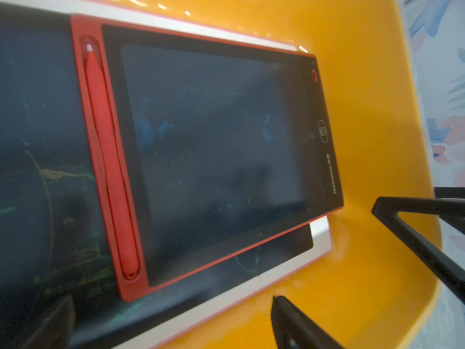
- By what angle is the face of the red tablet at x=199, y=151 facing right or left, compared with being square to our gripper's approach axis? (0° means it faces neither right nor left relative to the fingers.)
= 30° right
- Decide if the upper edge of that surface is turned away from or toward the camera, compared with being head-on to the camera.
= Away from the camera
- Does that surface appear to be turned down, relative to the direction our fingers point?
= No
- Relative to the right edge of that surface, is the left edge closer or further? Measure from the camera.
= Closer
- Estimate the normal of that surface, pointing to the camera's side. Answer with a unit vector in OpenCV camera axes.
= [0.66, -0.12, -0.74]
